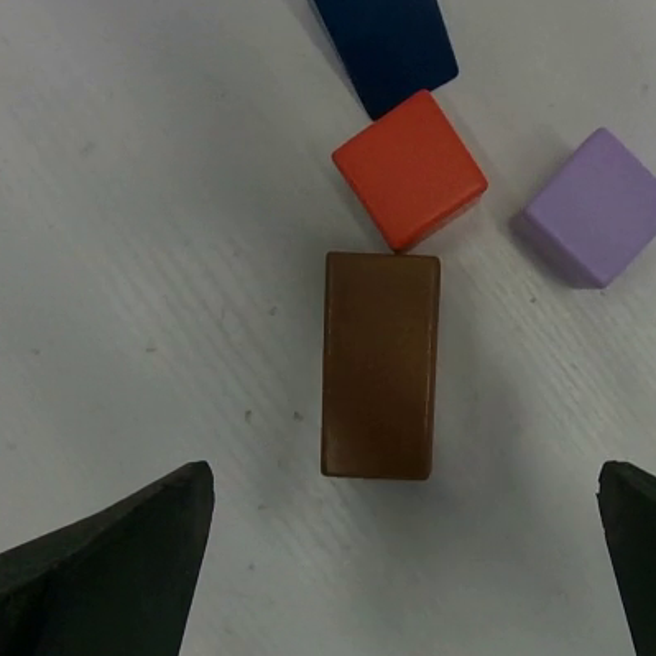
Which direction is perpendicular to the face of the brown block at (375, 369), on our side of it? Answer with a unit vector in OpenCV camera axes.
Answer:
[-0.05, 0.09, -0.99]
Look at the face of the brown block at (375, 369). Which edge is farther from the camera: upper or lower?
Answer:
Lower.
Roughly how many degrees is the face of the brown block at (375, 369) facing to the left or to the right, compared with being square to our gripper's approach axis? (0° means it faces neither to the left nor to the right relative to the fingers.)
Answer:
6° right.
